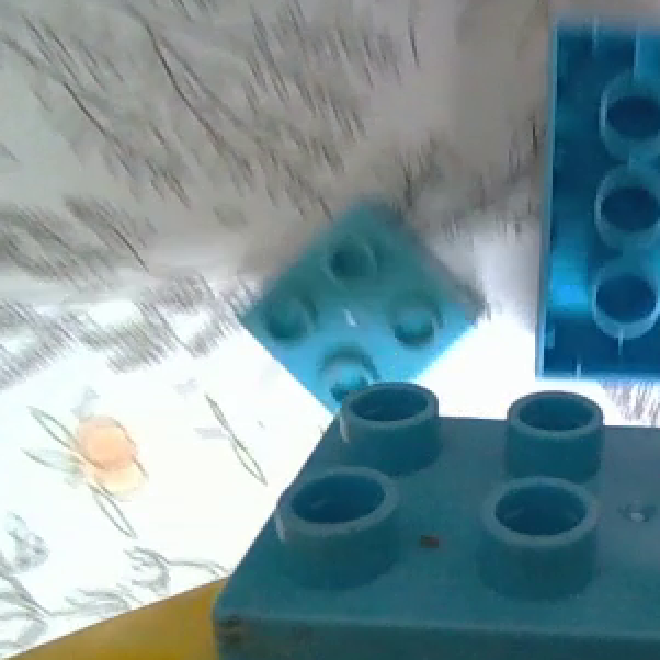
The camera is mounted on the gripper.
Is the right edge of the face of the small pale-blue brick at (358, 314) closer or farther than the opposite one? Closer.
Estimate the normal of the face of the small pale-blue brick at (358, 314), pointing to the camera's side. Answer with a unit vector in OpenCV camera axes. x=-0.25, y=0.20, z=-0.95
